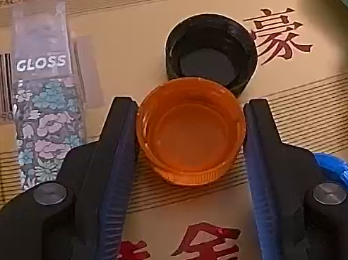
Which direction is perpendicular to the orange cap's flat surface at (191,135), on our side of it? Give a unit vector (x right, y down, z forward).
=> [0.07, 0.02, -1.00]
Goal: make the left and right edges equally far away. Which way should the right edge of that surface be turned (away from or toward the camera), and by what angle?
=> Turn it toward the camera by 6°
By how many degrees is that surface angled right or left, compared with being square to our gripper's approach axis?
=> Right by 7°
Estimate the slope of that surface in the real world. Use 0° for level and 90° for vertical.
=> 24°
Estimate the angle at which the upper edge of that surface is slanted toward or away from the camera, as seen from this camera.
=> Toward by 2°
